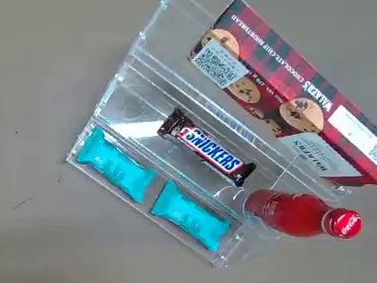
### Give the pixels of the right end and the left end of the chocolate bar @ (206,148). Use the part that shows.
(247,180) and (167,117)

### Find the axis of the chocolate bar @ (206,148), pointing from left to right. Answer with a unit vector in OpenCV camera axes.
(0.77, 0.61, 0.16)

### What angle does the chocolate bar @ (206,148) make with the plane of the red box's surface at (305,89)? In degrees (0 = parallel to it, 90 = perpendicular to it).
0°.

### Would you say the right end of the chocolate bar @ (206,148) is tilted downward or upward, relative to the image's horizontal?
Down.

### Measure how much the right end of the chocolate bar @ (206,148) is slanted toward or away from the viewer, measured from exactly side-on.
12° away.

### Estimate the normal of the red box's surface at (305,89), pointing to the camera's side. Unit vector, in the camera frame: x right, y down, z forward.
(0.27, -0.08, -0.96)

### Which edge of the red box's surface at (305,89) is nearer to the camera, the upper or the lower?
Lower.

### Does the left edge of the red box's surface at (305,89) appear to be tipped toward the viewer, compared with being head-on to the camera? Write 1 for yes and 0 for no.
1

